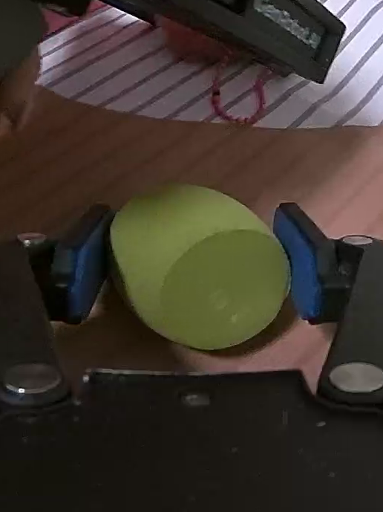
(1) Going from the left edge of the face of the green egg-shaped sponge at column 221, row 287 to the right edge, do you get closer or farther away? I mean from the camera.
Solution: farther away
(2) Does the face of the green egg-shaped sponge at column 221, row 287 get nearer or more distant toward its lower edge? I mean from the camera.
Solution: more distant
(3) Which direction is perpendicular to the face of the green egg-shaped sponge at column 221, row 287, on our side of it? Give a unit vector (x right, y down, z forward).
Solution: x=0.34, y=0.44, z=-0.83
